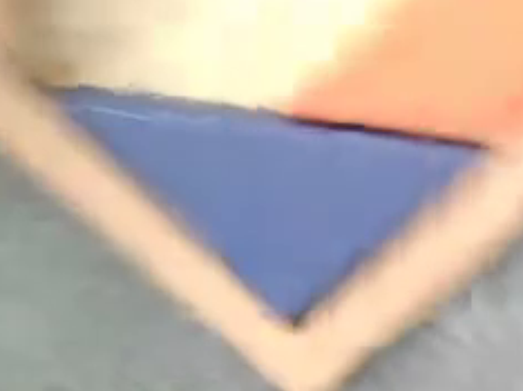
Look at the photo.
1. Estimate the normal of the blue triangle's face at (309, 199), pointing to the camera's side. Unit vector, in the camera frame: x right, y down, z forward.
[-0.36, 0.29, -0.89]
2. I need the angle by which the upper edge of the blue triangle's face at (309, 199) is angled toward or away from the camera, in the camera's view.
Toward by 18°
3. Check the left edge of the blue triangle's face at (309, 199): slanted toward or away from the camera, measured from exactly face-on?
Away
